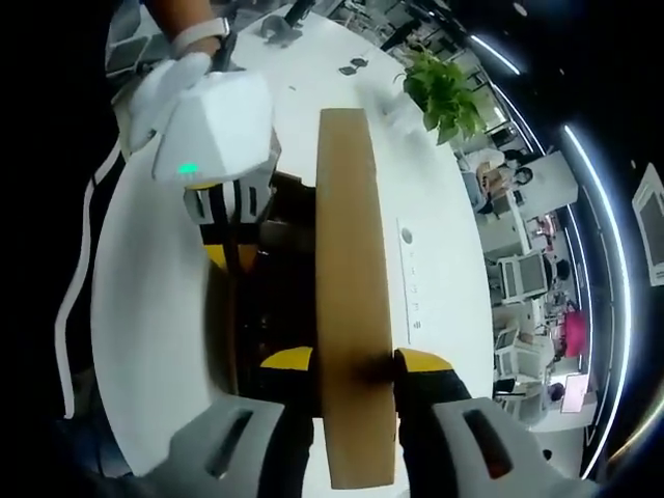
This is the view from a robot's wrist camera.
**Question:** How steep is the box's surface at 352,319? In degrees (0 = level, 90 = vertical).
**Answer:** 34 deg

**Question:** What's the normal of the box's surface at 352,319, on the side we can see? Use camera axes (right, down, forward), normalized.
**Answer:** x=-0.05, y=-0.34, z=-0.94

